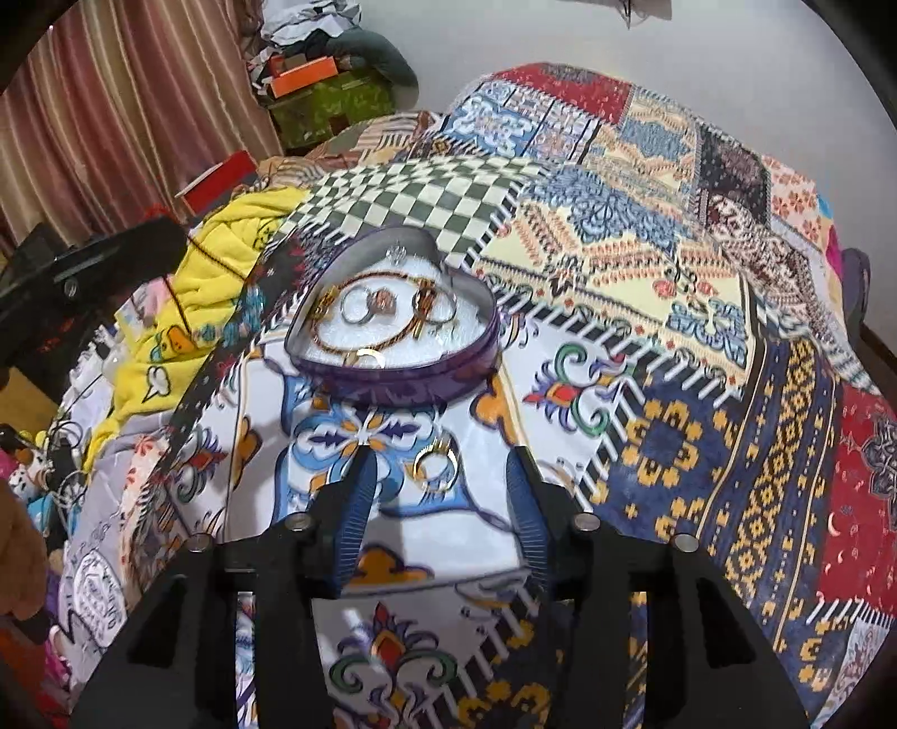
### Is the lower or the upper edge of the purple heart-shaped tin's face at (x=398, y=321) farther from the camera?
the upper edge

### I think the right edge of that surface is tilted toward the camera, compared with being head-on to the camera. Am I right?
yes

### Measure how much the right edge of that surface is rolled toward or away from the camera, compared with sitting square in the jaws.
8° toward the camera

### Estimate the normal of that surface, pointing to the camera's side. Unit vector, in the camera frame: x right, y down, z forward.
(-0.10, -0.53, -0.84)

